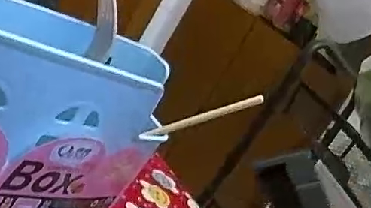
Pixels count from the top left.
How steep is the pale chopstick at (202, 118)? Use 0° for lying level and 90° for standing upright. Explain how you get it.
Ends: left (140, 137); right (263, 98)
Axis, right to left (right, down, forward): x=-0.95, y=0.31, z=0.08
Up: x=0.57, y=-0.79, z=-0.22
Result: 53 degrees
